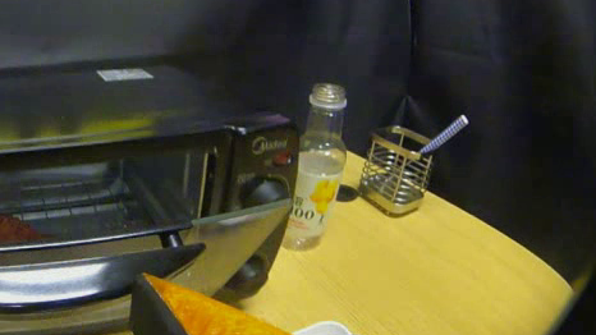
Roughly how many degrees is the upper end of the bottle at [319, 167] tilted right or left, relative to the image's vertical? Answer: right by 10°
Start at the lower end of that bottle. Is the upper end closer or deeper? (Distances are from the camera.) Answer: closer
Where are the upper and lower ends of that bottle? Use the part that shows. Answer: [329, 83] and [299, 250]
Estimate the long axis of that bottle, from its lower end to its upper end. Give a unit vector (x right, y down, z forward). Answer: [0.13, -0.96, -0.26]
